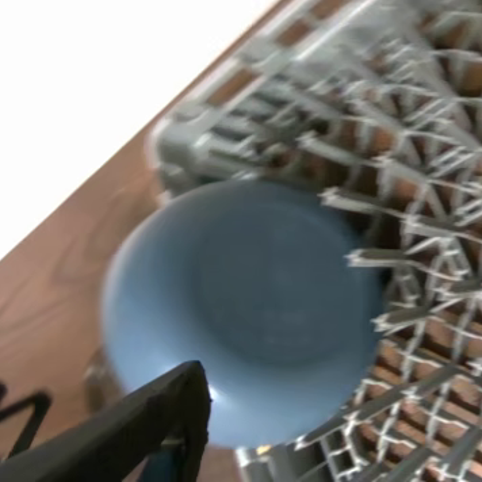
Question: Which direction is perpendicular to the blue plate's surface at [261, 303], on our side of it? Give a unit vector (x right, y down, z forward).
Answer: x=0.31, y=-0.42, z=-0.85

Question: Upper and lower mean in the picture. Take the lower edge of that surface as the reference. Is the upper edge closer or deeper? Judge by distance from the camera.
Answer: deeper

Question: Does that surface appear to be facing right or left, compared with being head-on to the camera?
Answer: right

